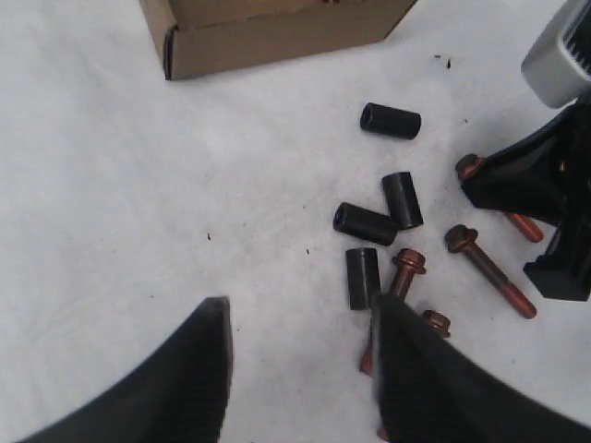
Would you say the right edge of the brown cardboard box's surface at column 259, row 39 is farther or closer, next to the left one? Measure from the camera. Farther.
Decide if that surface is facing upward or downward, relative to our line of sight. Down.
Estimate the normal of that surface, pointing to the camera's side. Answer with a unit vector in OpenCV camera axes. x=0.35, y=0.94, z=-0.07
